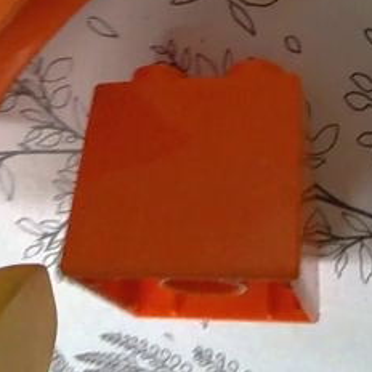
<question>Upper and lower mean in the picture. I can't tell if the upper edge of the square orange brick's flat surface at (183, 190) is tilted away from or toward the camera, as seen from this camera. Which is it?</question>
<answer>Away</answer>
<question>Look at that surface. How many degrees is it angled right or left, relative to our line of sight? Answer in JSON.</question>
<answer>{"direction": "left", "degrees": 15}</answer>
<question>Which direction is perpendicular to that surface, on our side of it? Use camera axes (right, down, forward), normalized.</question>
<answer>x=-0.24, y=-0.37, z=-0.90</answer>
